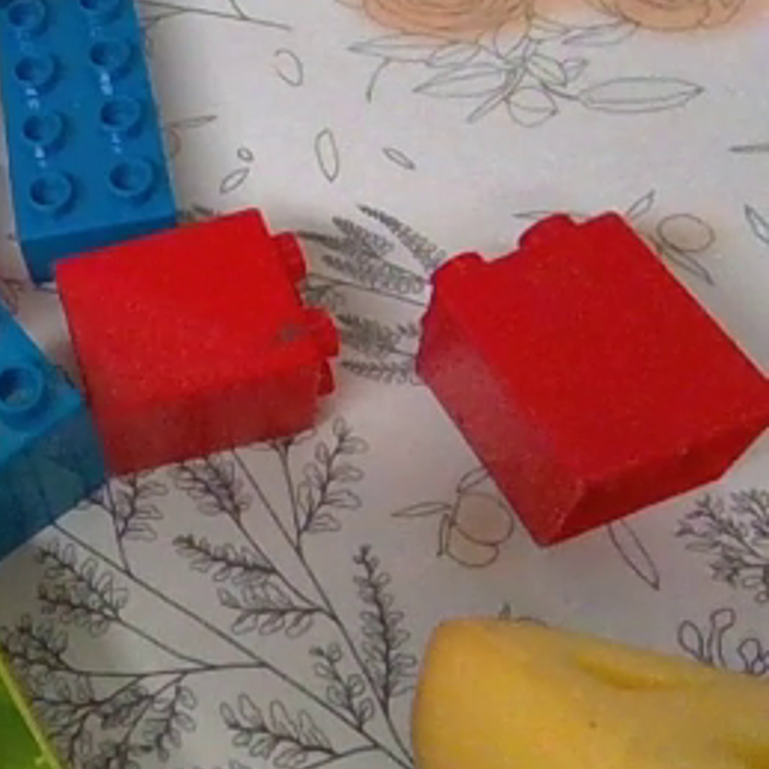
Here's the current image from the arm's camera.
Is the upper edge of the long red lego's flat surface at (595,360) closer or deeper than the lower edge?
Deeper.
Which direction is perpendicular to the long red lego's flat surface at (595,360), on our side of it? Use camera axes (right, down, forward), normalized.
[0.07, -0.41, -0.91]
